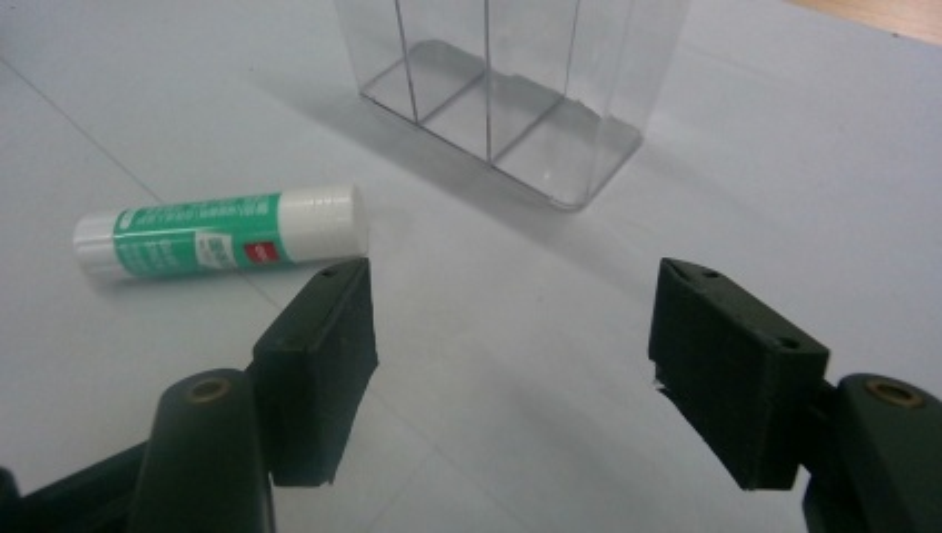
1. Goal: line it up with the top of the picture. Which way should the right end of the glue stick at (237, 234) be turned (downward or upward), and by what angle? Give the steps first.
Ends: right (367, 219); left (74, 252)
Result: Turn it downward by 6 degrees
